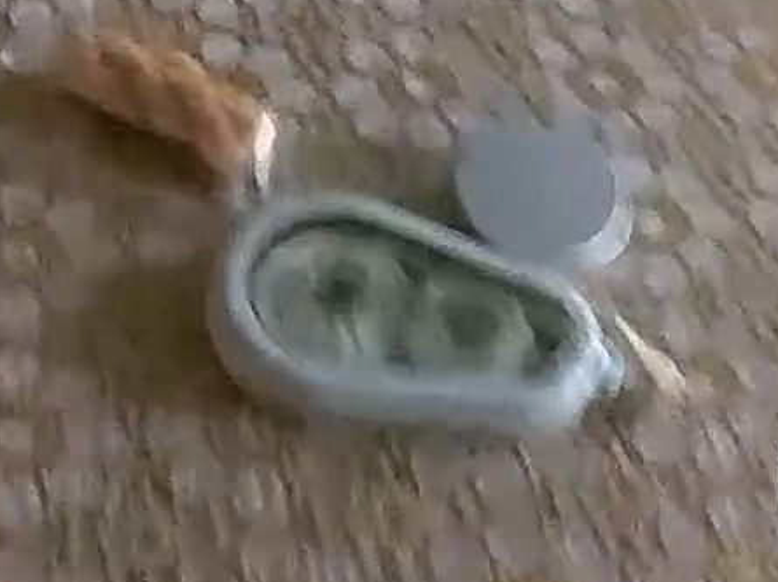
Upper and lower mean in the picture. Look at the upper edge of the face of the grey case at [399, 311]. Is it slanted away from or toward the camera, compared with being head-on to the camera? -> away
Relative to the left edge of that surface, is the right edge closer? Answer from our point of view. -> no
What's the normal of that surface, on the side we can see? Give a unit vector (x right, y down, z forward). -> [0.15, -0.54, -0.83]
